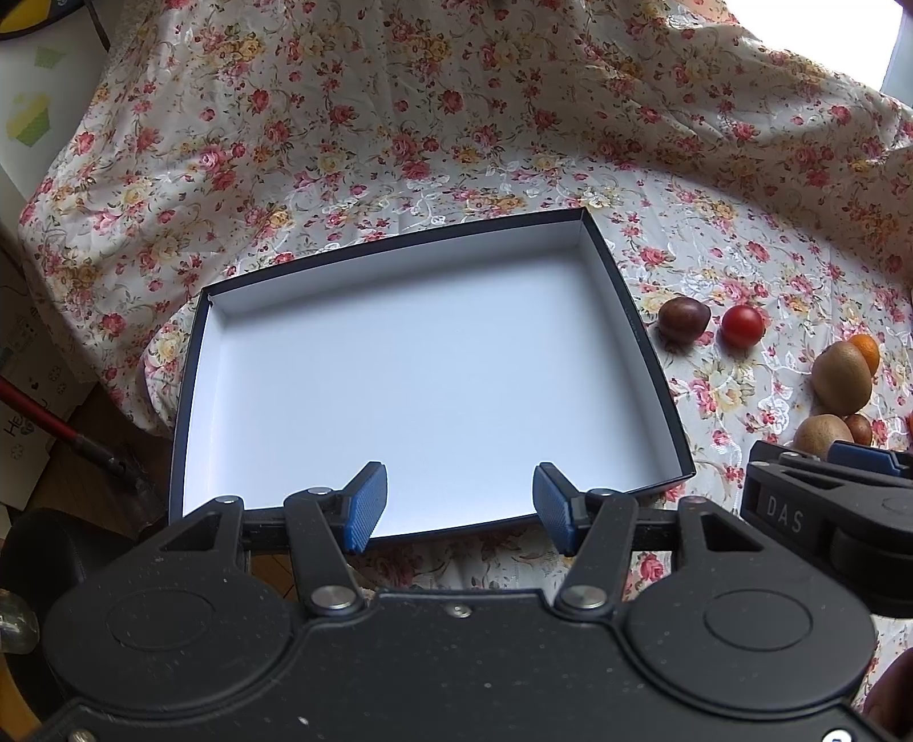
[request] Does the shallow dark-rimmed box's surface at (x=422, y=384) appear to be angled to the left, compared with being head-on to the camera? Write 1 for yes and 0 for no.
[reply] 1
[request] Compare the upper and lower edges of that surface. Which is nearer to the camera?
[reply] lower
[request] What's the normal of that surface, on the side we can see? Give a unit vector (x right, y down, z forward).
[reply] [-0.11, -0.47, -0.87]
